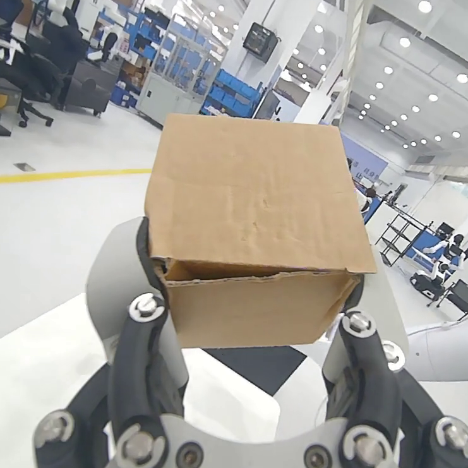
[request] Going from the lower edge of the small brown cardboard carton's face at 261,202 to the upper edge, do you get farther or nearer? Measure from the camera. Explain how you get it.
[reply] Normal (right, down, forward): x=0.04, y=-0.53, z=-0.85
Result: Farther.
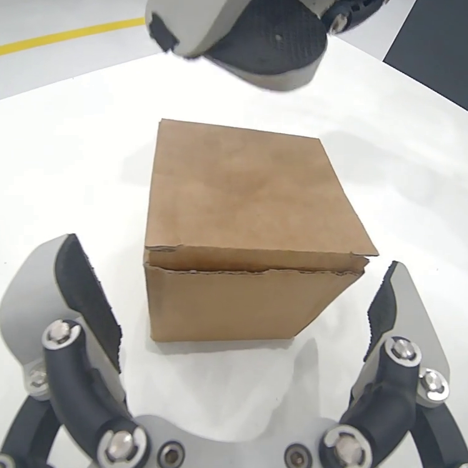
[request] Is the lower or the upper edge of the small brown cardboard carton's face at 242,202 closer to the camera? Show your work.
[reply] Normal (right, down, forward): x=0.15, y=-0.66, z=-0.73
Result: Lower.
